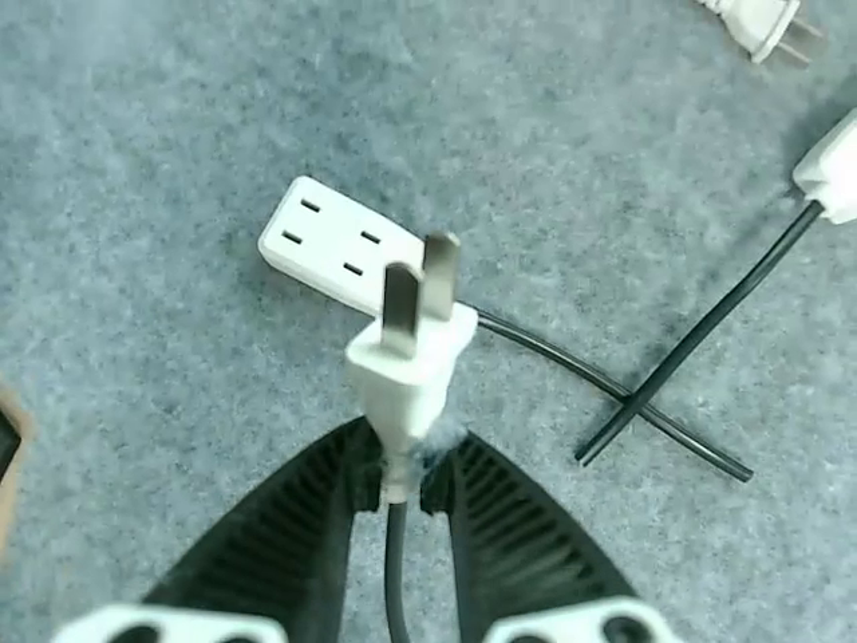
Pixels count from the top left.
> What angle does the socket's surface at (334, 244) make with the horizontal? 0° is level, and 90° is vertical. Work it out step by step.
Normal (right, down, forward): (0.10, -0.16, -0.98)
Up: (0.07, -0.13, -0.99)
Result: 3 deg
